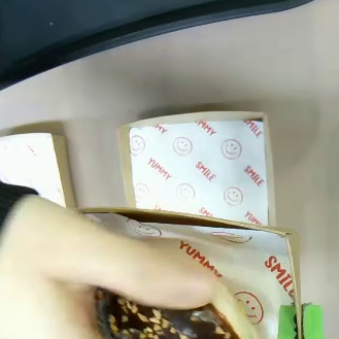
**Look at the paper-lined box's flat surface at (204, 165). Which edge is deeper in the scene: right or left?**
left

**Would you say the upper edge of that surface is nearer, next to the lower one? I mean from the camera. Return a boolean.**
true

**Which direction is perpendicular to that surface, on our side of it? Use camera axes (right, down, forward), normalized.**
(-0.37, 0.26, -0.89)

